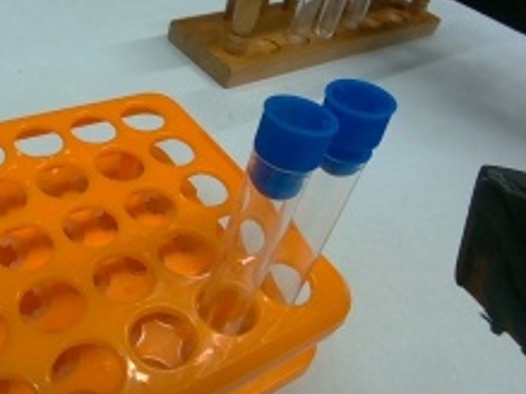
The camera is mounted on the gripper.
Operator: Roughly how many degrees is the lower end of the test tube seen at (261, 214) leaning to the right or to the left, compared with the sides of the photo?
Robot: left by 21°
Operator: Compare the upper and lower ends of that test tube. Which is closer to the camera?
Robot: upper
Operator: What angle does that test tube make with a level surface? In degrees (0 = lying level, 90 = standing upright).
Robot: 89°
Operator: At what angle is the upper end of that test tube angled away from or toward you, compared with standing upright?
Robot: away by 1°
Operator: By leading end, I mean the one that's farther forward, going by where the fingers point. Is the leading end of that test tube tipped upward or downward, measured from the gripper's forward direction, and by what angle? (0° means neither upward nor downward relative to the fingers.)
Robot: down by 67°
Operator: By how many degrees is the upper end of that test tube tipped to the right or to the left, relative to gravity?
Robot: left by 1°
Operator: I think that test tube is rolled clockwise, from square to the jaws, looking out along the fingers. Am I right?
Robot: yep
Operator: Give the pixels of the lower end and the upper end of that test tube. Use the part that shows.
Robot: (216, 331) and (305, 98)
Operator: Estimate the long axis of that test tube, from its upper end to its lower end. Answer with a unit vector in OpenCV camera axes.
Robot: [-0.27, 0.71, 0.65]
